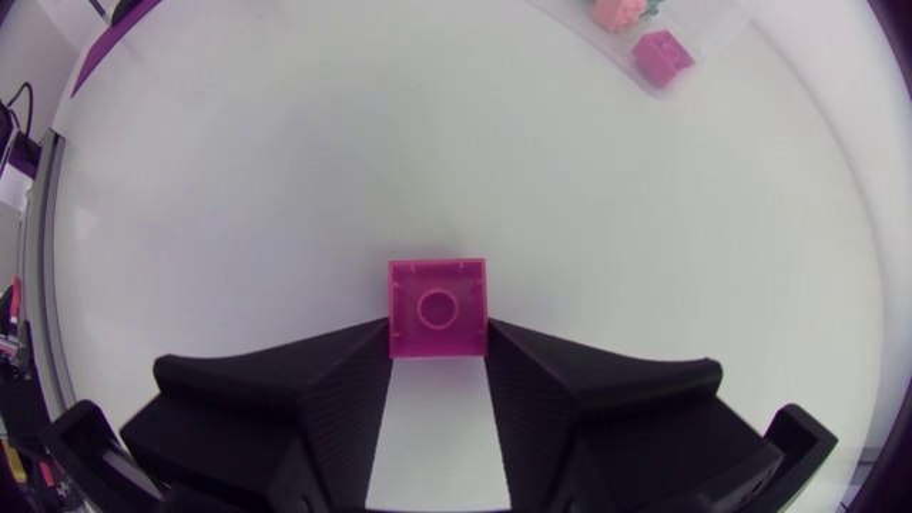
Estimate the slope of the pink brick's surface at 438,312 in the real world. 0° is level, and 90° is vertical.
5 degrees

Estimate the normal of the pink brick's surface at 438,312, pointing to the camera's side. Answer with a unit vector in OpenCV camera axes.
x=0.02, y=-0.13, z=-0.99

